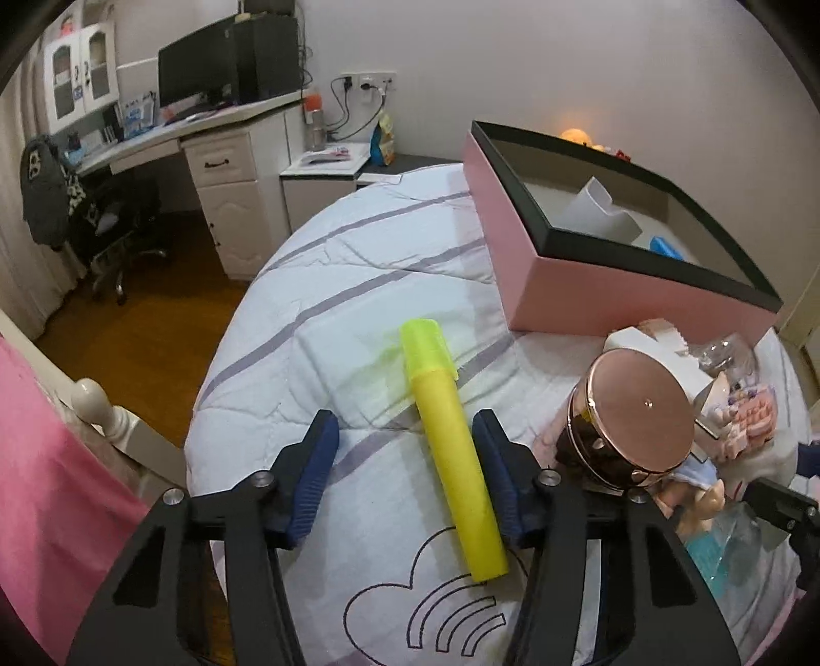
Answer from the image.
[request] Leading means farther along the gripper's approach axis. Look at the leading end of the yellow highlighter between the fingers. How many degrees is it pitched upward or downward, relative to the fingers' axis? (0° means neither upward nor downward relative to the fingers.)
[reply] 39 degrees up.
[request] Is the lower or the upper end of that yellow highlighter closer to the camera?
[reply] Lower.
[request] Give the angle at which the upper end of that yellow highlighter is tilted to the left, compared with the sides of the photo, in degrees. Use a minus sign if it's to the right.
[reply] 16
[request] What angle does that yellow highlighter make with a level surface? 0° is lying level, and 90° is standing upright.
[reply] 5 degrees.
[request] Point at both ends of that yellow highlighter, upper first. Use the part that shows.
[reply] (415, 318) and (489, 579)
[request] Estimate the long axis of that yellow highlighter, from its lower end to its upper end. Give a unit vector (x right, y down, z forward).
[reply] [-0.22, -0.79, 0.57]
